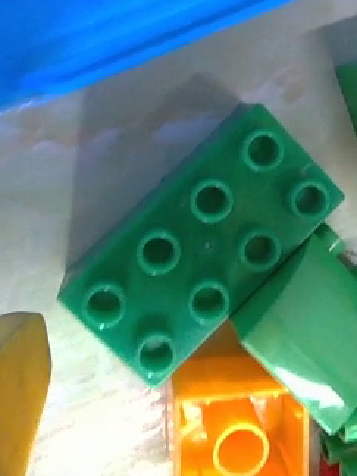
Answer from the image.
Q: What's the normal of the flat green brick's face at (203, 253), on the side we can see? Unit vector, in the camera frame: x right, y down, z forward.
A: [0.09, 0.17, -0.98]
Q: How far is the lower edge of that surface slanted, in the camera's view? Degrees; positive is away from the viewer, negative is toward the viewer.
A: 12
